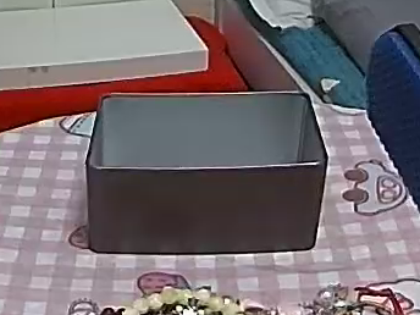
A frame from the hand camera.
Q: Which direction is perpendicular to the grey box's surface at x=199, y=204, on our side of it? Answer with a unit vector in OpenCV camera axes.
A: x=0.04, y=0.54, z=-0.84
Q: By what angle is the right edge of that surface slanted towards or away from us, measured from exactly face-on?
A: 2 deg away
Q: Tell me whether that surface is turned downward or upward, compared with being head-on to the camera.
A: Down
